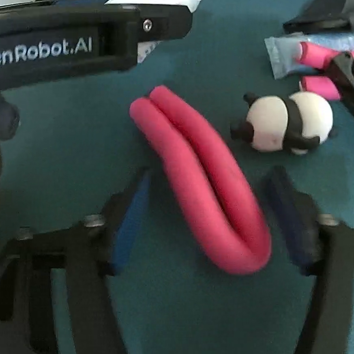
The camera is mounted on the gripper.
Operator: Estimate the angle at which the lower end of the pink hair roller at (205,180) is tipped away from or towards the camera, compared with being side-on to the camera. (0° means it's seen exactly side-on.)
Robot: 23° towards
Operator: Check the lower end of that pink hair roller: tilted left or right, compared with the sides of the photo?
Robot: Right
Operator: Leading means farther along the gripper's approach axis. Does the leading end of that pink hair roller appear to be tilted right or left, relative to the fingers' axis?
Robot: Left
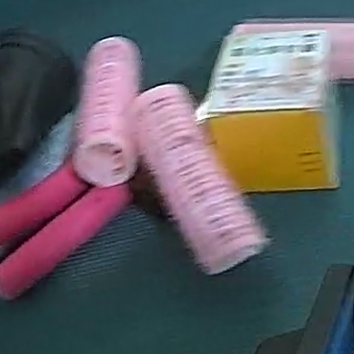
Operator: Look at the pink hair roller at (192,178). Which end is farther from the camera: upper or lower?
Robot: Upper
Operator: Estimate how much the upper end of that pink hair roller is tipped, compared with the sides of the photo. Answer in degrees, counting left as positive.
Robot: 26
